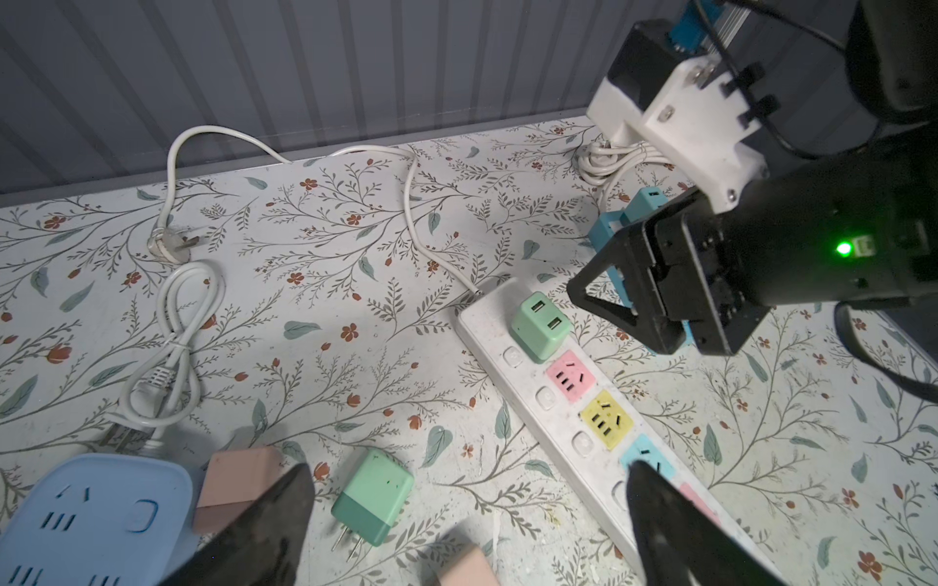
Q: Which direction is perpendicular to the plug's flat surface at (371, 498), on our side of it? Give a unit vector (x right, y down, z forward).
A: x=0.13, y=-0.52, z=-0.85
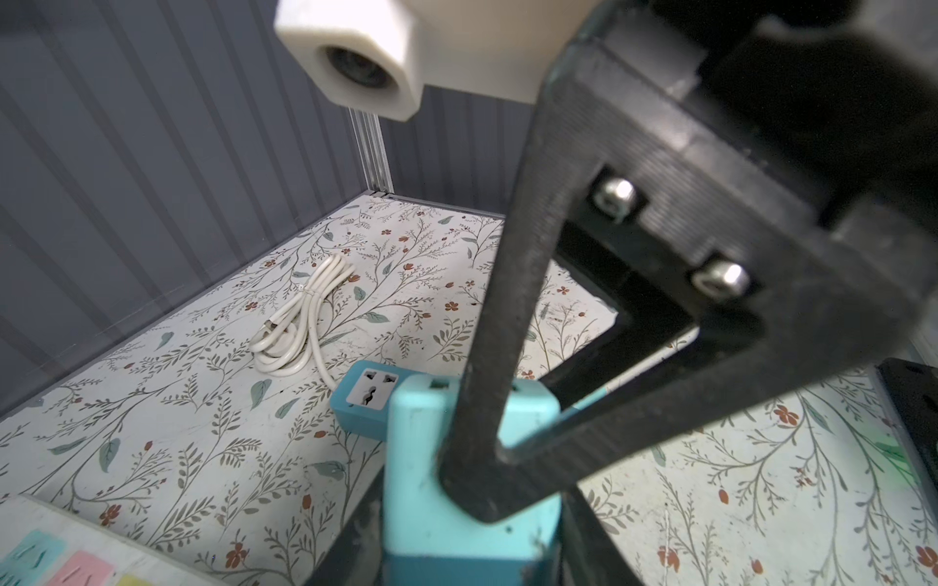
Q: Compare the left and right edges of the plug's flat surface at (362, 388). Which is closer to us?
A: Right
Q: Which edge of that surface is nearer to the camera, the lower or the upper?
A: Lower
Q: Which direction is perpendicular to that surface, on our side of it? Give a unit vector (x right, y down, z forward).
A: x=-0.07, y=-0.79, z=-0.61
